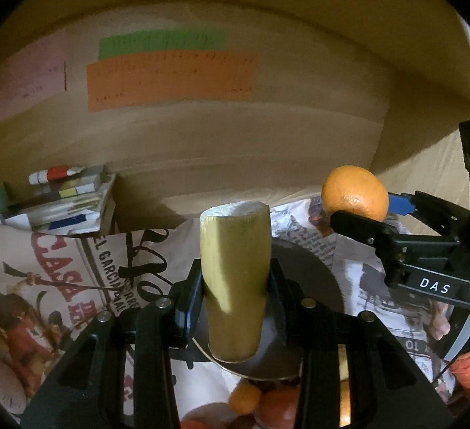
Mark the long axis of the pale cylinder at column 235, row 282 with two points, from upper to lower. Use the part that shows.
column 237, row 201 and column 232, row 362
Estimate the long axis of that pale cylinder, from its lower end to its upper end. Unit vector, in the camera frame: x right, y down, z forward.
[0.03, -0.99, -0.13]
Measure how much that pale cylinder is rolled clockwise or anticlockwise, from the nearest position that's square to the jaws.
1° clockwise
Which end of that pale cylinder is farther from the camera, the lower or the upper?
The lower end
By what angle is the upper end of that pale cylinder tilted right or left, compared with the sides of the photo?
2° right
